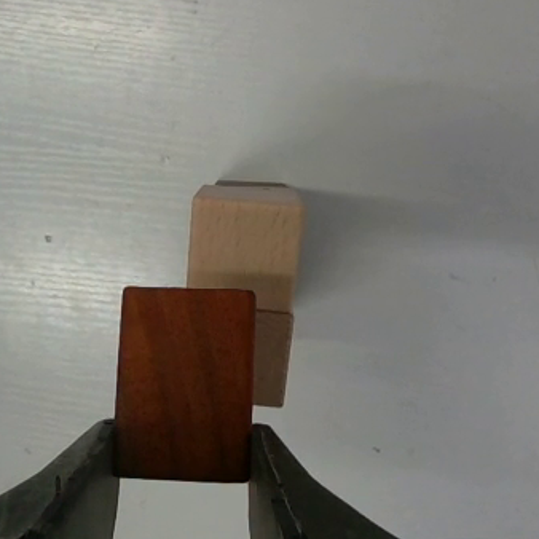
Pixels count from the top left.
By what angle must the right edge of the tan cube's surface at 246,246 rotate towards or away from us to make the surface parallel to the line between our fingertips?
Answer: Turn it away from us by 4 degrees.
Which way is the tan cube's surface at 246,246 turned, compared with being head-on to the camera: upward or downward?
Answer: Down.
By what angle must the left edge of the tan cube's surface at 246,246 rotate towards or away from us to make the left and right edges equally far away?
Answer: Turn it towards us by 2 degrees.
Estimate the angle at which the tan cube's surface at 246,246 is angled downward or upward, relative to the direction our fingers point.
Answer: Up by 28 degrees.
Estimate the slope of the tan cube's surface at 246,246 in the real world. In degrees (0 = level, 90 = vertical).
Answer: 1 degree.
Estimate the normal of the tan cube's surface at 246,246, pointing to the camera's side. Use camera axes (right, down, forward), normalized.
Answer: (0.01, 0.23, -0.97)
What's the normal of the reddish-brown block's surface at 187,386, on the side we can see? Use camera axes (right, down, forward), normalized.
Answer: (0.06, -0.25, -0.97)
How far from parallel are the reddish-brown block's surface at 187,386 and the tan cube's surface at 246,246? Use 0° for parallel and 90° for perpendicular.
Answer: 28 degrees.
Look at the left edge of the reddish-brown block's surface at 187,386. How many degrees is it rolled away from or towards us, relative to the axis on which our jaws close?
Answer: Away by 2 degrees.
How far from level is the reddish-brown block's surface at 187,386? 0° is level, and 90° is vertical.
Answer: 29 degrees.
